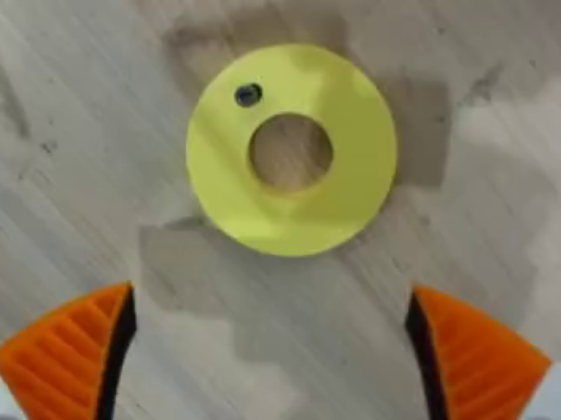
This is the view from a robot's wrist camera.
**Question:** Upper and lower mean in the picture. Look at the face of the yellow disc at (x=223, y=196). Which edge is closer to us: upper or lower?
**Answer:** Upper

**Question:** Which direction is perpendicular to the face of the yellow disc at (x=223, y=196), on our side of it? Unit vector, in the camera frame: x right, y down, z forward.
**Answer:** [-0.06, 0.27, -0.96]

